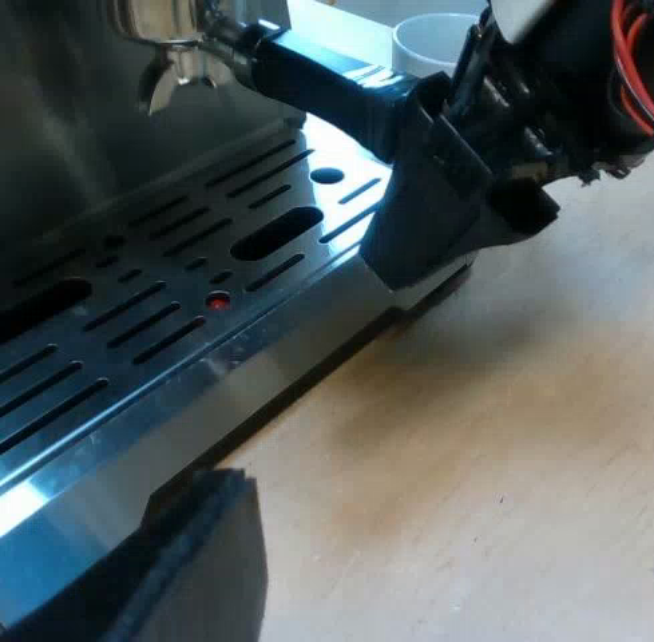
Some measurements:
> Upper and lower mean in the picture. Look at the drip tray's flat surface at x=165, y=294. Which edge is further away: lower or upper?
upper
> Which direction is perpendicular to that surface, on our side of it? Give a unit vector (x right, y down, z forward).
(-0.02, -0.76, -0.65)
